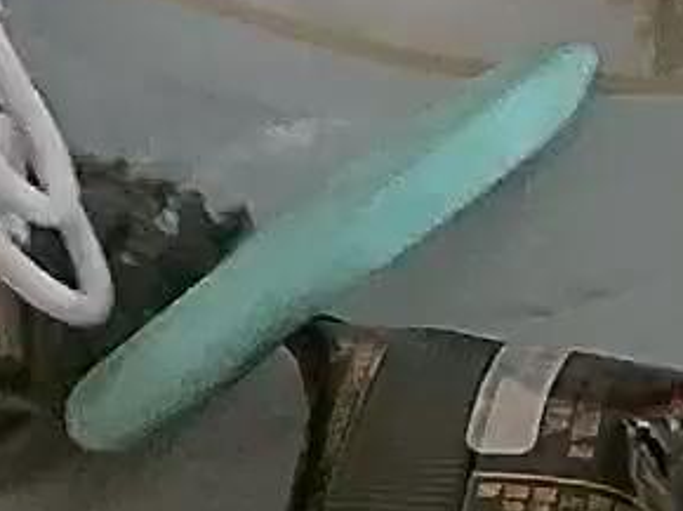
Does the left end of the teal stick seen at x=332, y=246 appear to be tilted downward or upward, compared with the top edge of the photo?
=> Down.
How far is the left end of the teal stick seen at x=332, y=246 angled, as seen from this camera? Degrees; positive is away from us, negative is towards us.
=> -28
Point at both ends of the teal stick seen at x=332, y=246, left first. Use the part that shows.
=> x=68, y=439 and x=596, y=54
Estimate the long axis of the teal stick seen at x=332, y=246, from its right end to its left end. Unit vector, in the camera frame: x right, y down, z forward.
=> (-0.72, 0.53, -0.45)
